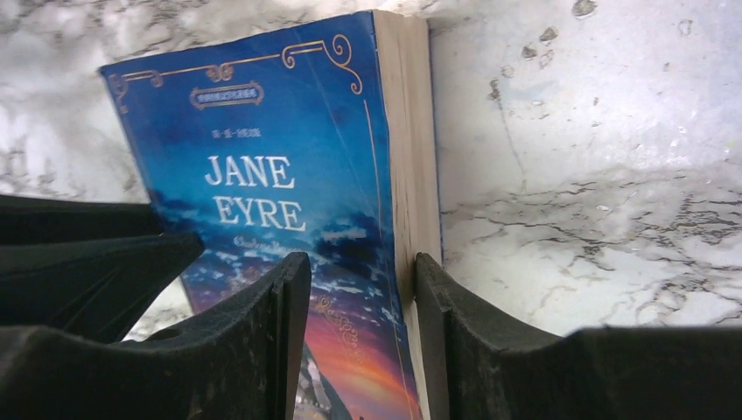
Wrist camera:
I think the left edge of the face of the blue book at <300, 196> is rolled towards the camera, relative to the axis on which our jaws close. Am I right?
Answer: Nope.
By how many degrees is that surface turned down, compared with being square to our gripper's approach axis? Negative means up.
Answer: -23
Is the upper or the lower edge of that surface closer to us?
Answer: The upper edge.
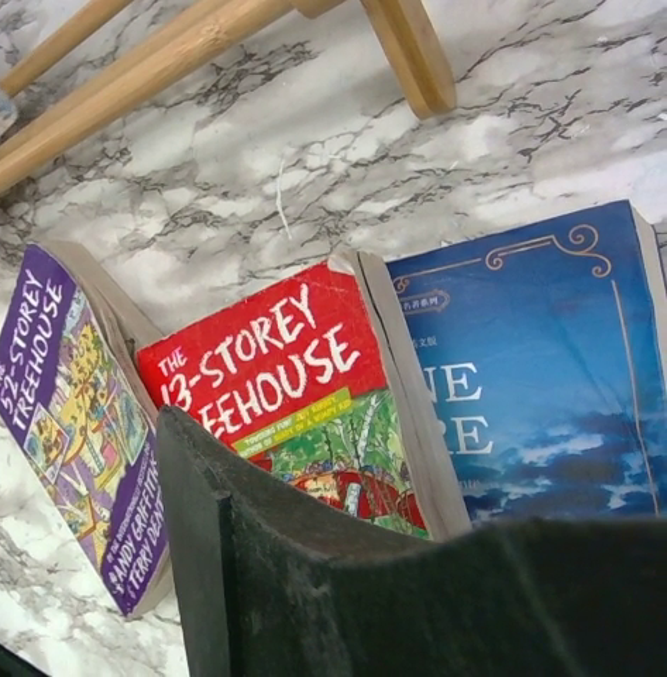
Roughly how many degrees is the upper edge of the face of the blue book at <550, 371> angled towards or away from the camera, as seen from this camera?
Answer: Towards the camera by 2 deg.
